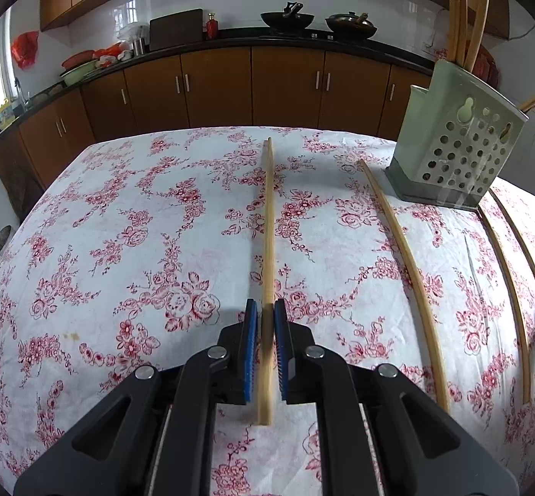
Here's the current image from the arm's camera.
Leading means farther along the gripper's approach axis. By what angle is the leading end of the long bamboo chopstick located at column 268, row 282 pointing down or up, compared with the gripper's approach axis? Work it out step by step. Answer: Ends: upper column 270, row 137; lower column 264, row 424
Axis, lower to upper (right, down, forward): [0.02, -0.77, 0.64]
Fingers: [-0.02, -0.26, 0.96]
Result: 35 degrees up
